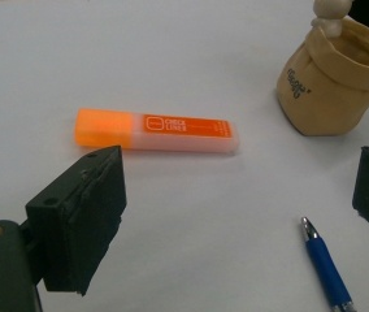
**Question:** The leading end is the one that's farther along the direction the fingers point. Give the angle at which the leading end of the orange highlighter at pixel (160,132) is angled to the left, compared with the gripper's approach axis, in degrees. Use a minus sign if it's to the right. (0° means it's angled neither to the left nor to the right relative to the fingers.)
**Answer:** -75

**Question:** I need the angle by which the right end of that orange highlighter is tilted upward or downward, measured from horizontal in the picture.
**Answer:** Down by 3°

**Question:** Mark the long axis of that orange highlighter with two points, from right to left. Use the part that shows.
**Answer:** (238,137) and (74,127)

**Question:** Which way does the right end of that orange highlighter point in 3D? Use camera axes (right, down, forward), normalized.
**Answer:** x=0.98, y=0.04, z=0.19

